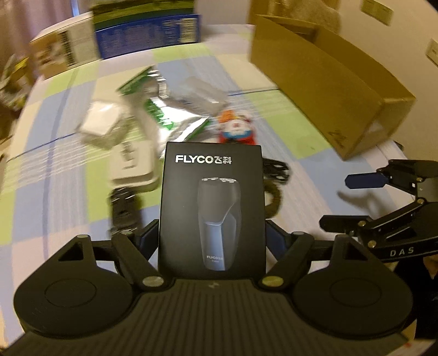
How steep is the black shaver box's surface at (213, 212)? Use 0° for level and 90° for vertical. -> 13 deg.
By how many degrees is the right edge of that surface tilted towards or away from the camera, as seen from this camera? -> Away by 3 deg.
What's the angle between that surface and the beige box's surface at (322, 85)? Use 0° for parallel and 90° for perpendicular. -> 86 deg.
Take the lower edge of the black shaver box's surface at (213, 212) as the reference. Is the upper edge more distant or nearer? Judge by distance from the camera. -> More distant.
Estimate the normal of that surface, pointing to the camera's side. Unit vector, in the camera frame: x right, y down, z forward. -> (0.07, -0.33, -0.94)
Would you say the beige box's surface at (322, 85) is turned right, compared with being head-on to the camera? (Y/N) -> N
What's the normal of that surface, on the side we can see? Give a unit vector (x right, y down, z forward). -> (-0.92, 0.31, -0.25)
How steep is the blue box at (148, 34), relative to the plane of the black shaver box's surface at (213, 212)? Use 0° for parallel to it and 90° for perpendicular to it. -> 4 deg.
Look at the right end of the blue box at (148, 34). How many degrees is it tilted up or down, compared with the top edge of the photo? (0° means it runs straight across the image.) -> Up by 11 deg.
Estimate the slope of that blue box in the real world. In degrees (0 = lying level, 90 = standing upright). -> 1 deg.
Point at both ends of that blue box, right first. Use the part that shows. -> (200, 27) and (97, 47)
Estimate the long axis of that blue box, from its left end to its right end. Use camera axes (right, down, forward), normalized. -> (0.93, -0.26, 0.25)
